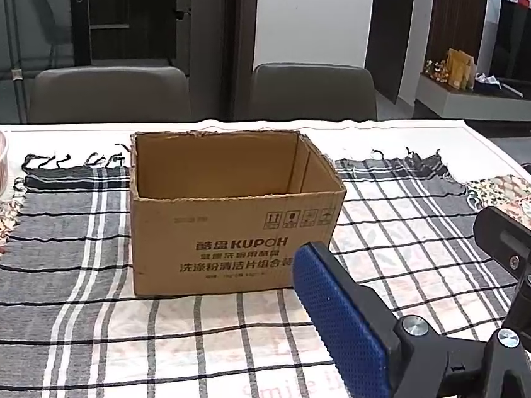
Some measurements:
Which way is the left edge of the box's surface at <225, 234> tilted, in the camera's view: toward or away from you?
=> Toward
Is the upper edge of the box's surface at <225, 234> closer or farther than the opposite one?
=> Closer
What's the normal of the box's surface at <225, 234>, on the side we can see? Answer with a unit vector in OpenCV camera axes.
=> (0.26, 0.60, -0.75)
